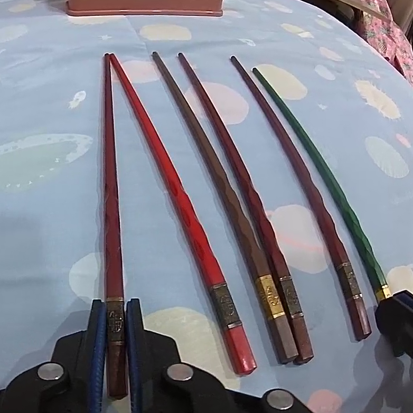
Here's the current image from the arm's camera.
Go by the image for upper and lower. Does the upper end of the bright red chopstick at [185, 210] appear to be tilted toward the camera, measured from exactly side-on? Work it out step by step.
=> Ends: upper [109, 53]; lower [248, 373]
Axis, lower to upper (right, down, forward): (-0.38, -0.79, 0.49)
Result: nope
